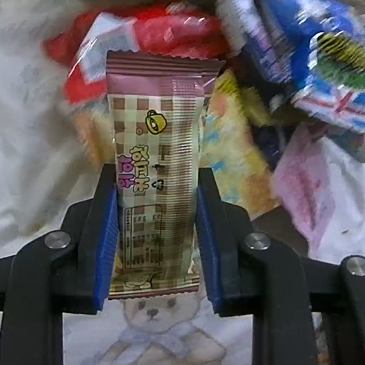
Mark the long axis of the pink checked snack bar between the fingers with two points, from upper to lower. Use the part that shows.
[158, 52] and [156, 296]
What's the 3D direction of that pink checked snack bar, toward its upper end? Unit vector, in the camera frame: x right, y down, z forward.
x=0.03, y=-0.91, z=-0.40
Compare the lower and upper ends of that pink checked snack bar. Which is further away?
lower
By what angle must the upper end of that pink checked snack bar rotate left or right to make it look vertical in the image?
0 deg
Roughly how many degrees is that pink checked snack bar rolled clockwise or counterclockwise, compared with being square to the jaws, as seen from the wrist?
0 deg
